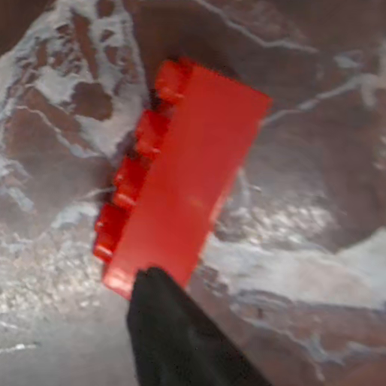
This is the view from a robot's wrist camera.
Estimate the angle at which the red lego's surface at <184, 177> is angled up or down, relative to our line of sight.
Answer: Down by 16 degrees.
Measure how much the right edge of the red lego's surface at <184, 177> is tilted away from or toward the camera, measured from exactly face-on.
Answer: Away from the camera by 5 degrees.
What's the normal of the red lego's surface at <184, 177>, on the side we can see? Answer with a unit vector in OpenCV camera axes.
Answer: [0.10, 0.30, -0.95]
